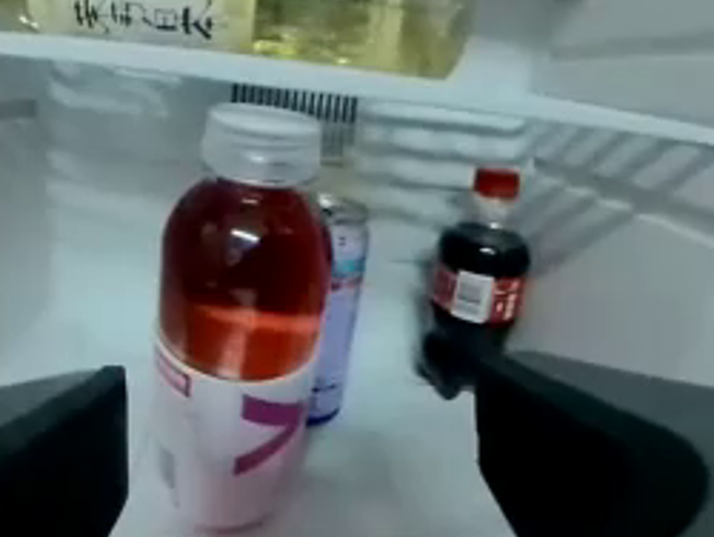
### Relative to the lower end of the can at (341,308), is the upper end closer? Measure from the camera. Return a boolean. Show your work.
Ends: upper (356,195); lower (323,426)
Axis, lower to upper (right, down, forward): x=0.13, y=-0.91, z=-0.39
Result: true

